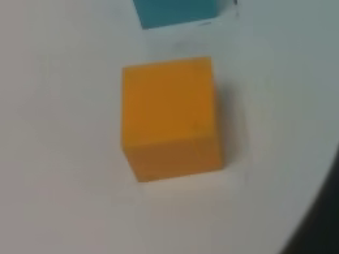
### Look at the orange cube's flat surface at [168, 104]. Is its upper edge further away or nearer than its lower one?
Further away.

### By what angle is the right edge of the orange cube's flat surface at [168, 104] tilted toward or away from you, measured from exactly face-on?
10° toward me.

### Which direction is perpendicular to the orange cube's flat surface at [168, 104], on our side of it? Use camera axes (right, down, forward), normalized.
x=-0.15, y=-0.45, z=-0.88

